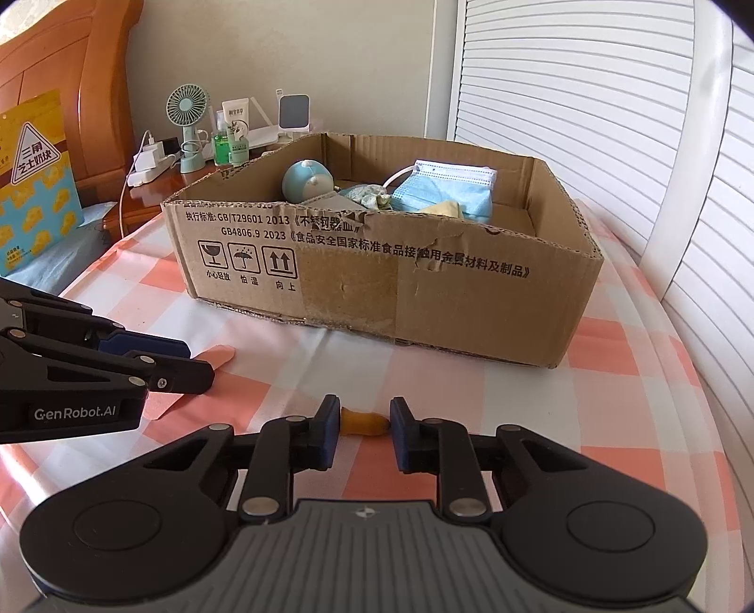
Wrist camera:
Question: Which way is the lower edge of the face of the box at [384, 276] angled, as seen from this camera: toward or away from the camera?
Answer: away from the camera

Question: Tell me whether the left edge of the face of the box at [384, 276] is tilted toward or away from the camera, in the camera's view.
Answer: away from the camera

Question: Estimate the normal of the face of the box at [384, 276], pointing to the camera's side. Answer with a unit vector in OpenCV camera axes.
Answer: x=-0.26, y=0.59, z=-0.76

